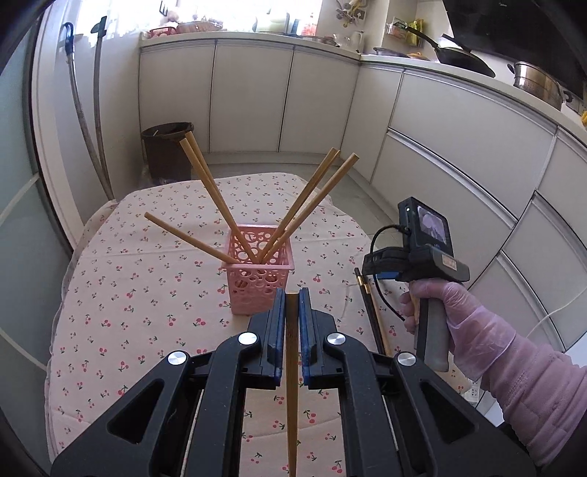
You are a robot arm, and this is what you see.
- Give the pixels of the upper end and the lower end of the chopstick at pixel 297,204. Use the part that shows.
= 337,149 and 258,261
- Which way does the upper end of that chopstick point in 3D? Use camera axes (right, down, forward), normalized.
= x=0.57, y=-0.79, z=-0.25
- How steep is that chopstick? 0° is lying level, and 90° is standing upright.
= 56 degrees
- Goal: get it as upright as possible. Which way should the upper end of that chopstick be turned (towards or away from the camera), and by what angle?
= Turn it towards the camera by 25 degrees
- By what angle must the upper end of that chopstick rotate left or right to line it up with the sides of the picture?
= Turn it left by 35 degrees
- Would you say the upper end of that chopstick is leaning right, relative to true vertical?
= Yes
